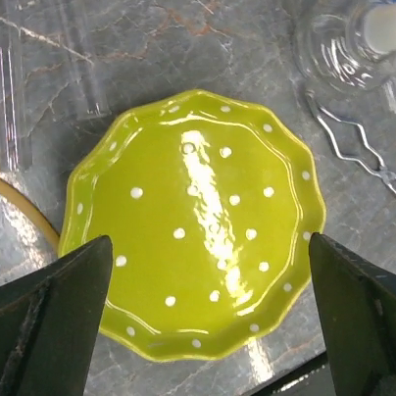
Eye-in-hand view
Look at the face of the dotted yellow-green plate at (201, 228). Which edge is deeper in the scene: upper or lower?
The lower edge.

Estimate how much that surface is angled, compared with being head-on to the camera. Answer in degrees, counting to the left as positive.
-19

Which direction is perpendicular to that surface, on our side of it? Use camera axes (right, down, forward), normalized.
[0.31, 0.17, -0.93]

